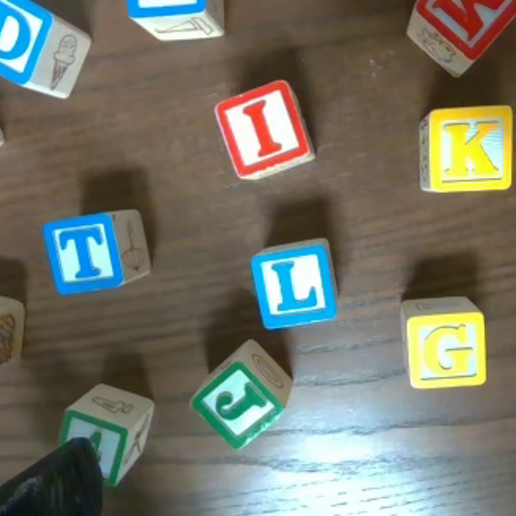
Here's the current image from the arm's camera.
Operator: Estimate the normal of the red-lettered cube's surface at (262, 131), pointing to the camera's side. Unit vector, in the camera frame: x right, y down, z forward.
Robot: x=-0.19, y=0.14, z=-0.97
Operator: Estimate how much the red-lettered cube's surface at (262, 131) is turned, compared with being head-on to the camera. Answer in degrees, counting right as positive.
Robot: -10
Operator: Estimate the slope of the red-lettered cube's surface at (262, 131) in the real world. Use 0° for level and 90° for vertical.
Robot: 0 deg
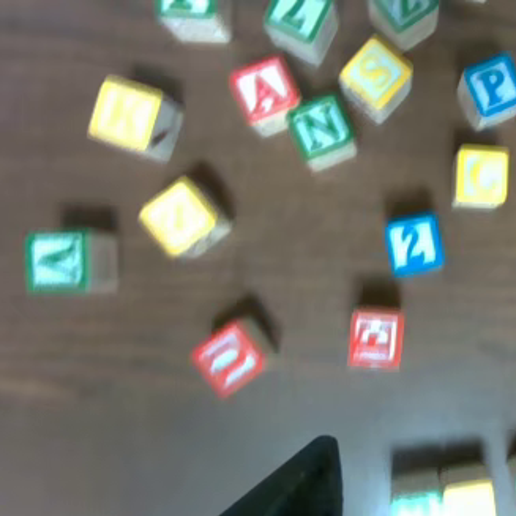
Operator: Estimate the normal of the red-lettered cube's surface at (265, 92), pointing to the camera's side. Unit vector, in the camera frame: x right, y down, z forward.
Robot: x=-0.26, y=0.00, z=-0.97
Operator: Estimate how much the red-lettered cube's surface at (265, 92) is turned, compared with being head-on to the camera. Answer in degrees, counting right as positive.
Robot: -14
